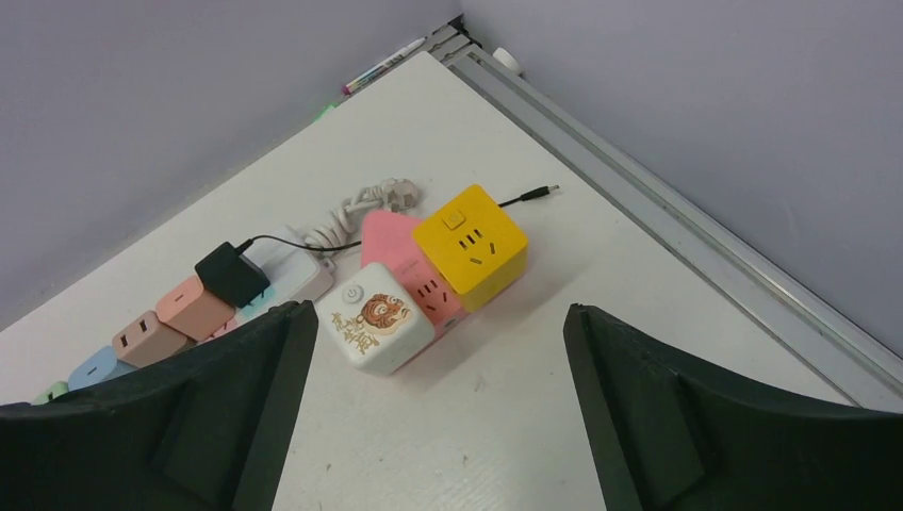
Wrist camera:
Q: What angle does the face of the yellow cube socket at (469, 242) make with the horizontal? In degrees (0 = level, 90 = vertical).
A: 13°
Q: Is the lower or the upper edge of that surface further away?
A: the upper edge
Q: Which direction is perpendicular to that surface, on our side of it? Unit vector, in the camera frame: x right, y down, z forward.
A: x=-0.12, y=-0.34, z=-0.93
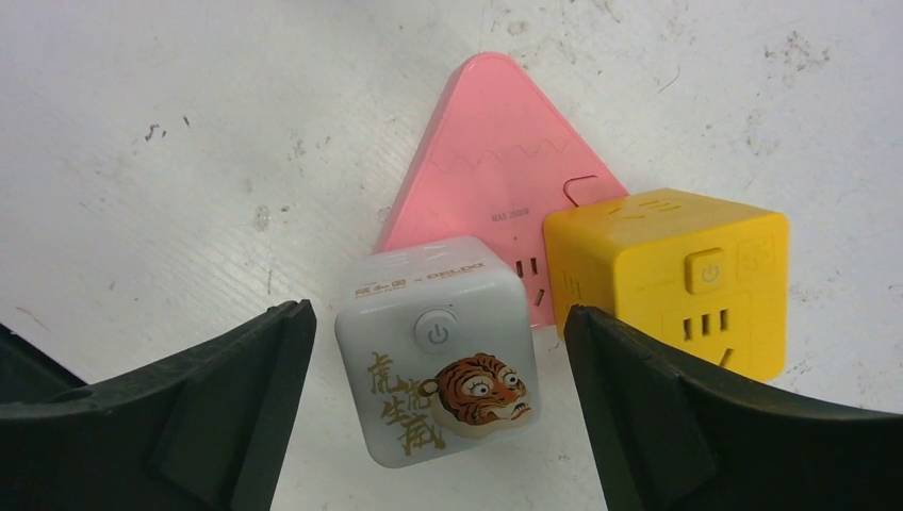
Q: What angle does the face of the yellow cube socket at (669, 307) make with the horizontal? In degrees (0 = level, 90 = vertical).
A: 13°
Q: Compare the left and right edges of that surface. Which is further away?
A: the right edge
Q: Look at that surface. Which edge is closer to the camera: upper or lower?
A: the upper edge
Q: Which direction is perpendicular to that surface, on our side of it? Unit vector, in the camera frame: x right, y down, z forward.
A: x=0.16, y=0.24, z=-0.96
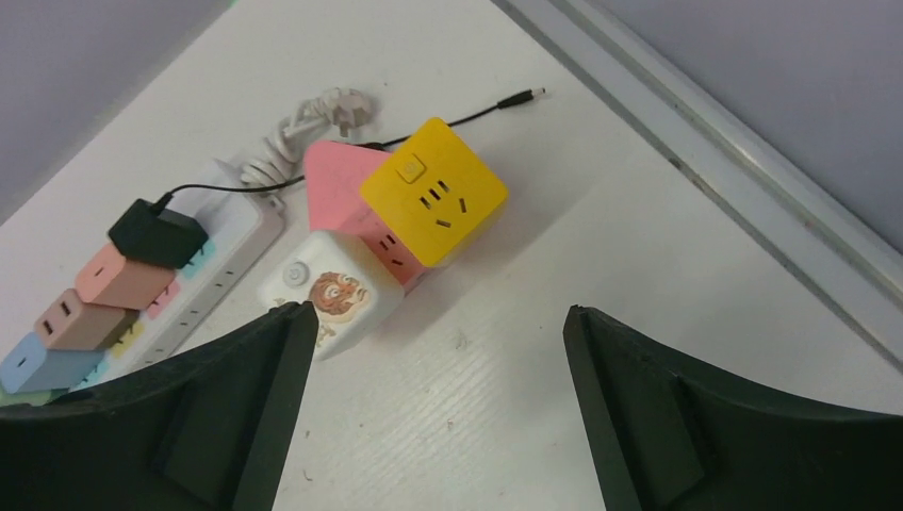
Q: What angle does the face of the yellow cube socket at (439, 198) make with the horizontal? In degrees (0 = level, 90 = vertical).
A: 13°
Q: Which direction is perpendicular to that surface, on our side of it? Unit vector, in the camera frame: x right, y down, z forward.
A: x=-0.11, y=-0.03, z=-0.99
